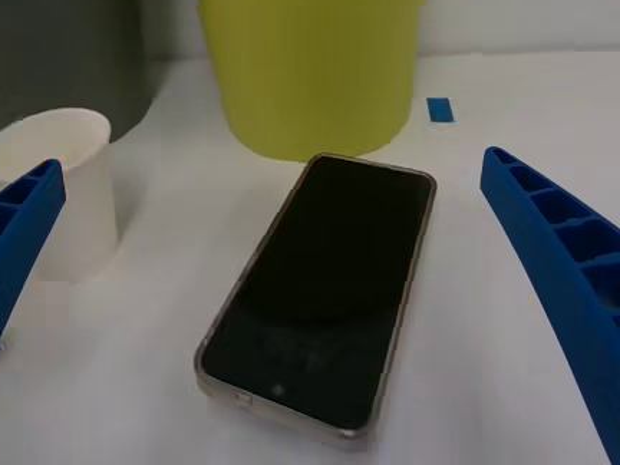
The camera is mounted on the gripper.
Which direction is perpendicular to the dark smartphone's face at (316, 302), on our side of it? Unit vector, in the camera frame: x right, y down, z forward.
[-0.04, -0.73, -0.69]
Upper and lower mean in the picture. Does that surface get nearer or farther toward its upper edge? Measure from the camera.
Farther
